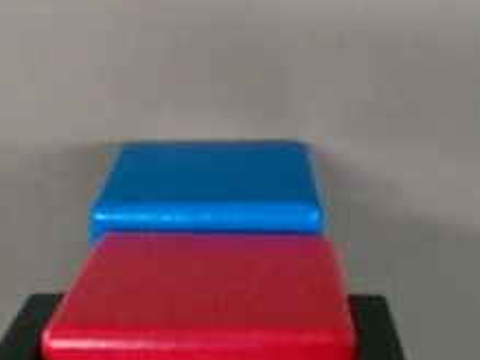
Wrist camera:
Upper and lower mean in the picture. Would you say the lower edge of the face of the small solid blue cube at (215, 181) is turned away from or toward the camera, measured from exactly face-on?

Toward.

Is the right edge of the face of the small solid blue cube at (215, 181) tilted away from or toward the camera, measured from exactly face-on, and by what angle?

3 deg toward.

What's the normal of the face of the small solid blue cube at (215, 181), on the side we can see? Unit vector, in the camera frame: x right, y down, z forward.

(-0.01, -0.94, -0.34)

